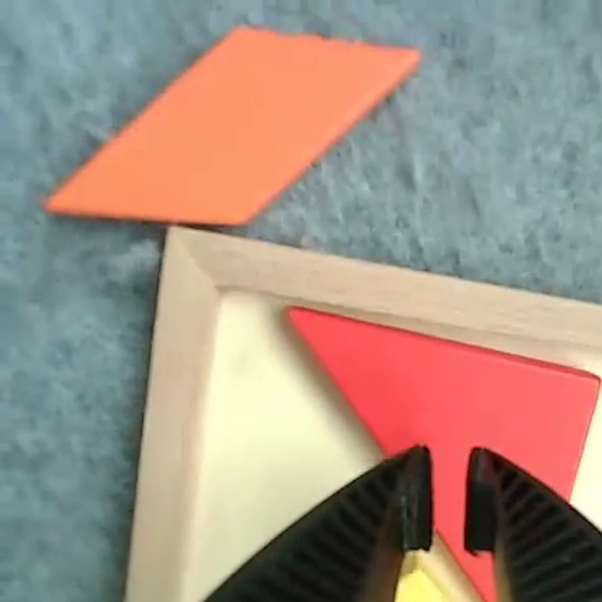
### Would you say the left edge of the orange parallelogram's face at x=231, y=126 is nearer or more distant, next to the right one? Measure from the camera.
more distant

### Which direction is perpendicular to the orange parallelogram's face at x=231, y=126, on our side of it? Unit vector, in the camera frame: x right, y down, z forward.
[-0.08, 0.12, -0.99]

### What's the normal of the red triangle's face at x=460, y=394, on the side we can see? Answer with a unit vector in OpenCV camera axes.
[-0.11, 0.11, -0.99]

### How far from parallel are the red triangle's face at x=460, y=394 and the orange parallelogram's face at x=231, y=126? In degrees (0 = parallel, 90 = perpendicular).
2 deg

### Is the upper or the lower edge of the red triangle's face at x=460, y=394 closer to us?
upper

